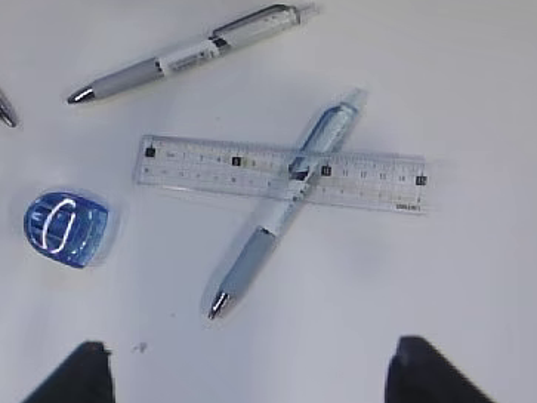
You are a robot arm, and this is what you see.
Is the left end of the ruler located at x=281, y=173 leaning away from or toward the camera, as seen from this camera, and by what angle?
6 degrees away
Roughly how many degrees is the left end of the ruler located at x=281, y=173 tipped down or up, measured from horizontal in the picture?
7 degrees up
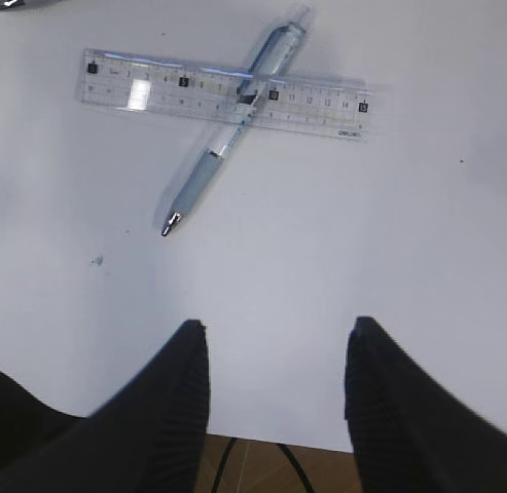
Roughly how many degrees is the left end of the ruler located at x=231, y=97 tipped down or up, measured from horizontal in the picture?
8 degrees up
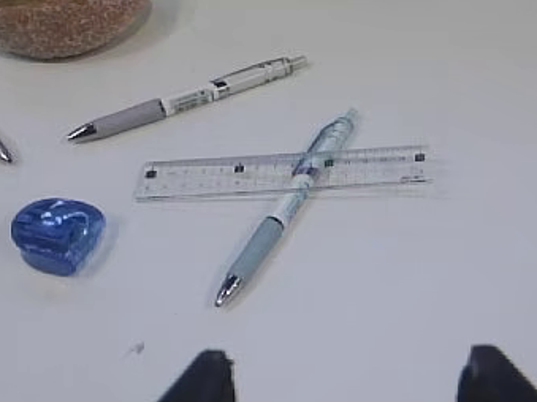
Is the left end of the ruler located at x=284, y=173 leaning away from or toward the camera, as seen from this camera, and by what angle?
3 degrees away
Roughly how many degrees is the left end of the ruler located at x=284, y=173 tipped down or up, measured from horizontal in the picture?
4 degrees down
